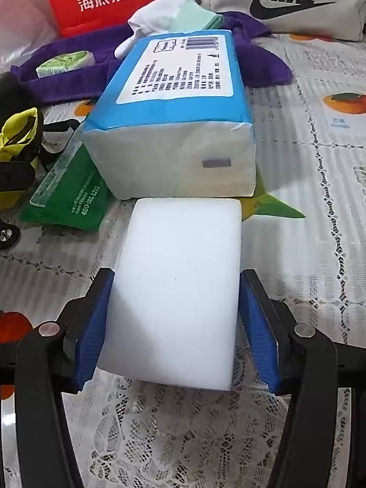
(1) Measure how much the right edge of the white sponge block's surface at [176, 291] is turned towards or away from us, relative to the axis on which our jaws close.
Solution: 12 degrees towards.
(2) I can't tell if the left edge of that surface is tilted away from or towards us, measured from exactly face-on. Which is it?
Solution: Away.
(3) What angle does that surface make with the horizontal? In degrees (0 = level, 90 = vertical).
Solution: 7 degrees.
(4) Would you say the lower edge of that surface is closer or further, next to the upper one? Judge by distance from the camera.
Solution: Closer.
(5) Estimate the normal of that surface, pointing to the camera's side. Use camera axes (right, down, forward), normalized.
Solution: [-0.18, -0.45, -0.87]
